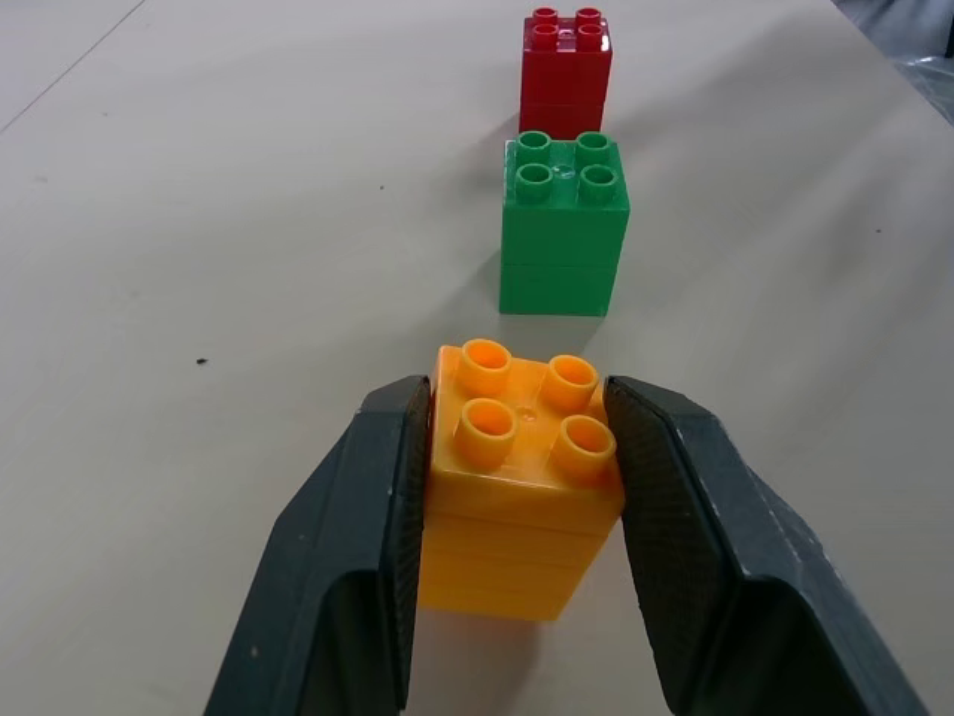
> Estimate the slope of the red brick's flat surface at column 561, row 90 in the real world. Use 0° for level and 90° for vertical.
89°
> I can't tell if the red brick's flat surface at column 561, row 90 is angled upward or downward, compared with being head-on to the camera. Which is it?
downward
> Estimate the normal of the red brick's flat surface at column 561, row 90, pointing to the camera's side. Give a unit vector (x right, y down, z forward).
x=-0.07, y=0.75, z=-0.66
